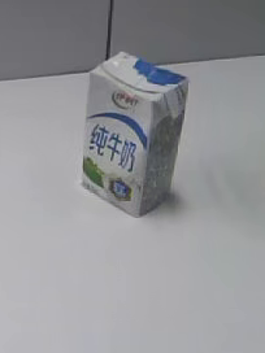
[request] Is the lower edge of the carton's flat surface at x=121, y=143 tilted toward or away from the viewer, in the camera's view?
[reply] Away
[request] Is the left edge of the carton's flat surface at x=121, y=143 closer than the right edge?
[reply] No
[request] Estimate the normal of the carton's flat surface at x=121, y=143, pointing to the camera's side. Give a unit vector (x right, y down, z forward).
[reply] x=-0.64, y=0.43, z=-0.63
